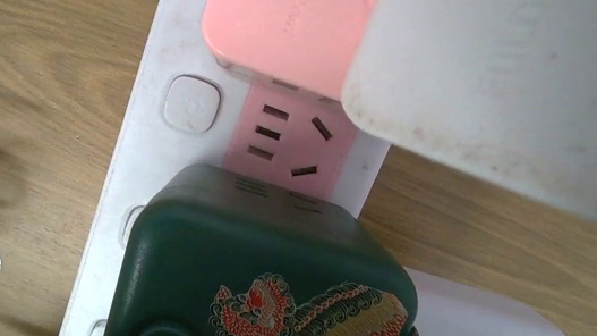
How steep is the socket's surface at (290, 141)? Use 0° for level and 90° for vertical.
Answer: 3°
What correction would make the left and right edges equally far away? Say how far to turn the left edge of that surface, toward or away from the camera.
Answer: Turn it away from the camera by 6°
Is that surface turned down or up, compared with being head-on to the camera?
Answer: Down
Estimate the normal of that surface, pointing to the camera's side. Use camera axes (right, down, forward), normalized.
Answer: x=0.11, y=0.21, z=-0.97
